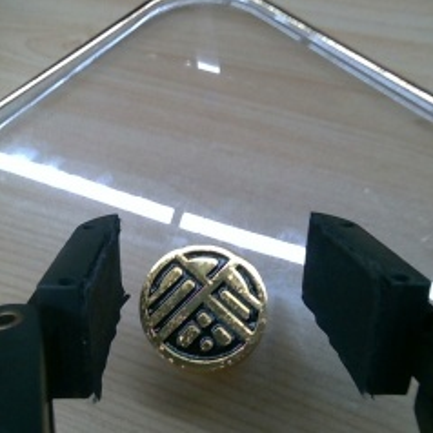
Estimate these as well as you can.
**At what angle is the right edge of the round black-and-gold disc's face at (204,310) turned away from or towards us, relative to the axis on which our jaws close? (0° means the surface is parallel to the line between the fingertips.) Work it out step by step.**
Normal (right, down, forward): [0.01, -0.25, -0.97]
Line between the fingertips: [1.00, 0.00, 0.10]
Result: towards us by 5°

